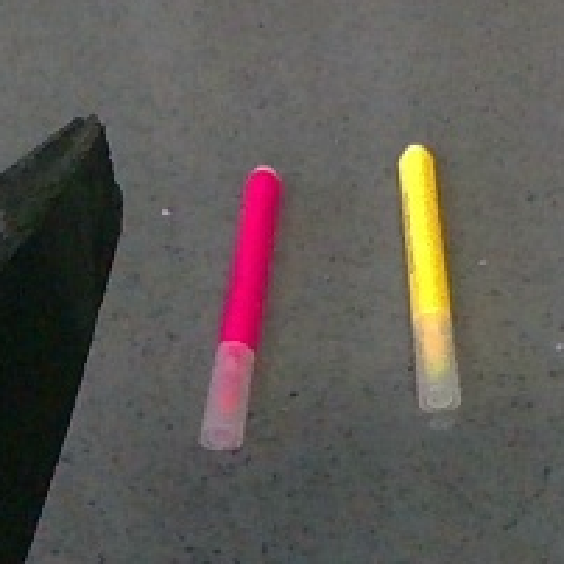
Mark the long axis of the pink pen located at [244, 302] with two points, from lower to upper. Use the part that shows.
[219, 449] and [267, 166]

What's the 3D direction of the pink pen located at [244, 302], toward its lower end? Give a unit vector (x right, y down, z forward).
x=-0.09, y=0.77, z=-0.63

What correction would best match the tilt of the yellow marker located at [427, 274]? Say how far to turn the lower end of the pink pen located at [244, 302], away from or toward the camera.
turn it 1 degree toward the camera

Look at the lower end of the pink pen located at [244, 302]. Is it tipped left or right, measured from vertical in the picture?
left

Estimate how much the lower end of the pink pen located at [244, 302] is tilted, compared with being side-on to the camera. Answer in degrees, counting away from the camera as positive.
-39

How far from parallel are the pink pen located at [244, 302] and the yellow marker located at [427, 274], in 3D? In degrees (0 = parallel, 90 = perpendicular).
4 degrees

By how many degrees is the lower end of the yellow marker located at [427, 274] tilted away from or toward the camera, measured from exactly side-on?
41 degrees toward the camera

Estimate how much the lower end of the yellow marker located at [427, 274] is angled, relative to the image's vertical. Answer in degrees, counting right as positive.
5

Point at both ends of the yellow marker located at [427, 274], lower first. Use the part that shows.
[440, 410] and [415, 146]

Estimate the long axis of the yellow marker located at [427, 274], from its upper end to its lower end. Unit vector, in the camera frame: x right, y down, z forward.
x=-0.02, y=0.76, z=-0.64

